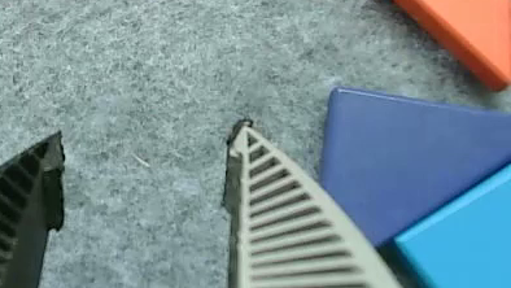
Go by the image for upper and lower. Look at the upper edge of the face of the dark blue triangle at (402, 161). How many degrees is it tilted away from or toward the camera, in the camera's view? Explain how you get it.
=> Normal (right, down, forward): [0.06, -0.13, -0.99]
Result: 6 degrees away
